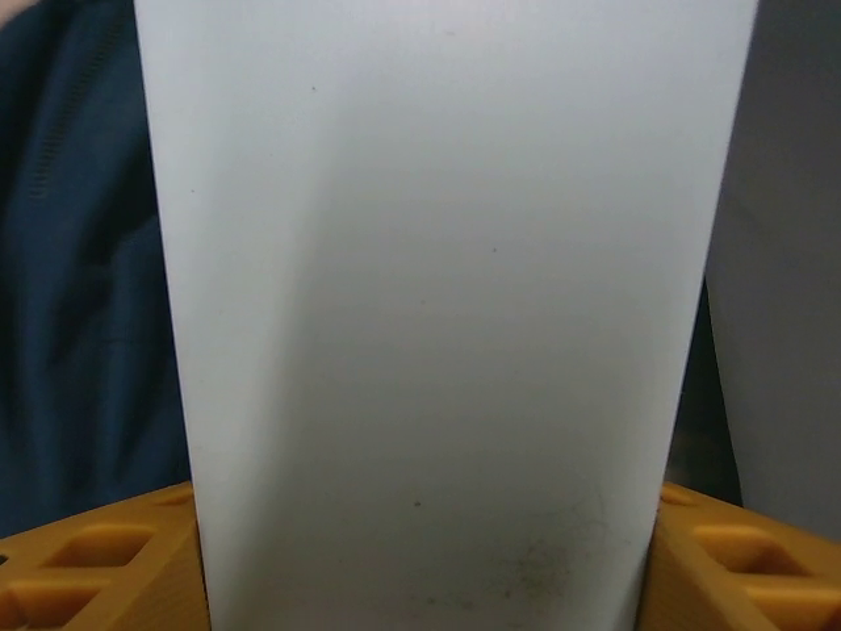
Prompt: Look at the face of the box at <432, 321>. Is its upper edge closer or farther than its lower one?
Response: closer

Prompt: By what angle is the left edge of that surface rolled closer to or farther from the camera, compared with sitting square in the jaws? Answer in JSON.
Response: {"direction": "farther", "degrees": 1}

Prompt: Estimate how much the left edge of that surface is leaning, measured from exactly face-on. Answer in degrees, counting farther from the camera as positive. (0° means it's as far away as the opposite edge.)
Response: 0

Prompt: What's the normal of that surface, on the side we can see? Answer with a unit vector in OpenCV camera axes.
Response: [-0.03, 0.26, -0.96]

